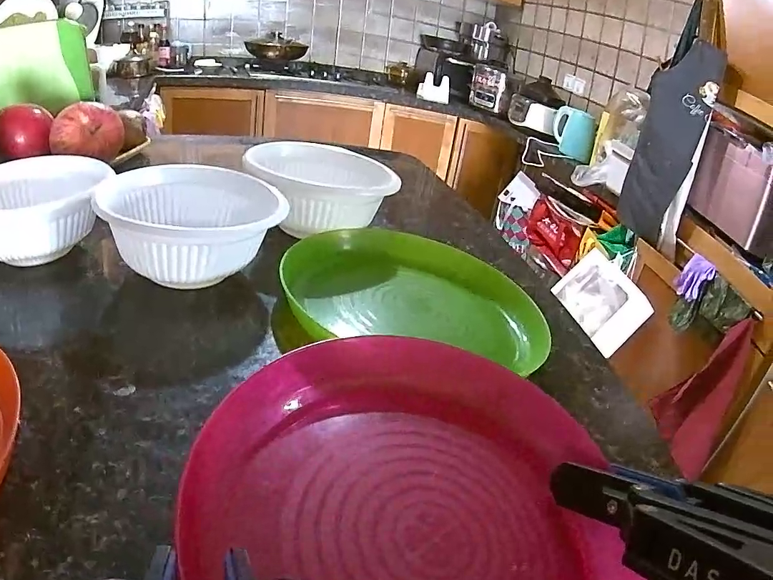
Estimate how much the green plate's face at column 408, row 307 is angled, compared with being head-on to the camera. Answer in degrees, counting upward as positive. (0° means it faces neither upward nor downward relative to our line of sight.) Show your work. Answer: Normal (right, down, forward): [0.24, -0.84, -0.50]
Result: 58
